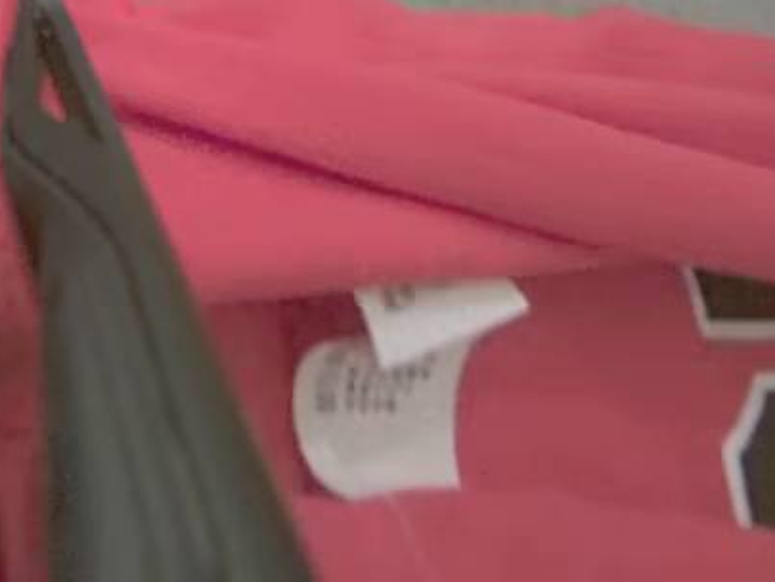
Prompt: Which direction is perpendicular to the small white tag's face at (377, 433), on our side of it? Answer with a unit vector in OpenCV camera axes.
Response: (0.67, -0.02, -0.74)

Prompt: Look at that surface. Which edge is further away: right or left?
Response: The right edge.

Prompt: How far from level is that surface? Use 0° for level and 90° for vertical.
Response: 9 degrees.

